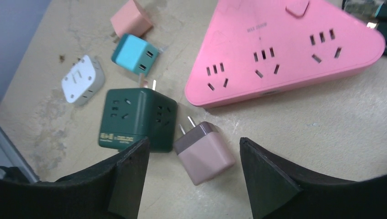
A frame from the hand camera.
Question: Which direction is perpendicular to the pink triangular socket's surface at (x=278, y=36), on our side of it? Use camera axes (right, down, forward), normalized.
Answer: x=-0.40, y=-0.03, z=-0.92

